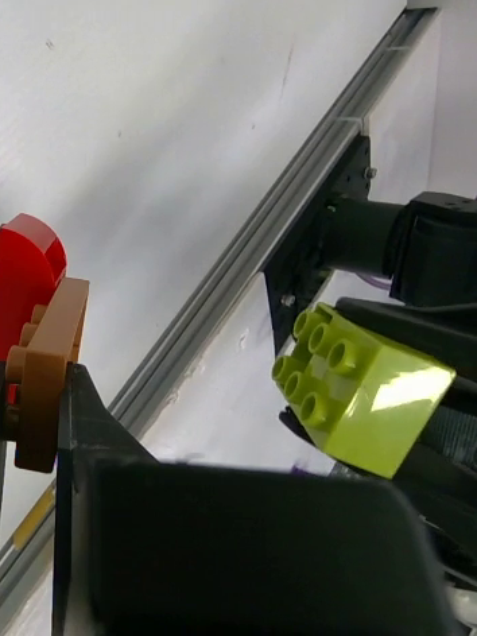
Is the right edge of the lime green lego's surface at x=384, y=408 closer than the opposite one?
nope

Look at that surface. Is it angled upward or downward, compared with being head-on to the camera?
down

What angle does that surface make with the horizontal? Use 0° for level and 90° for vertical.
54°

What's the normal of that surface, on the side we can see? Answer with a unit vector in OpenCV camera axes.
x=0.15, y=0.30, z=-0.94

